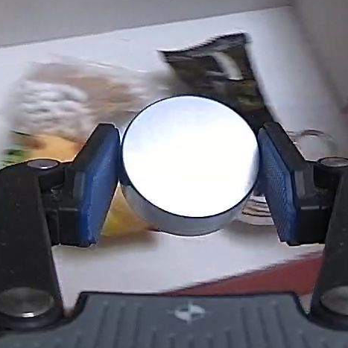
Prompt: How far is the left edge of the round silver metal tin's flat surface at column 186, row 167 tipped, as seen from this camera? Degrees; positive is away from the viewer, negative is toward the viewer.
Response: -1

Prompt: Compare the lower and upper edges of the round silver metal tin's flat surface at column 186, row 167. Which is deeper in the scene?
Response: the upper edge

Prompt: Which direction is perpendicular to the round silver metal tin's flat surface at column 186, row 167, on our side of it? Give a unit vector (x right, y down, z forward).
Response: (0.00, -0.37, -0.93)

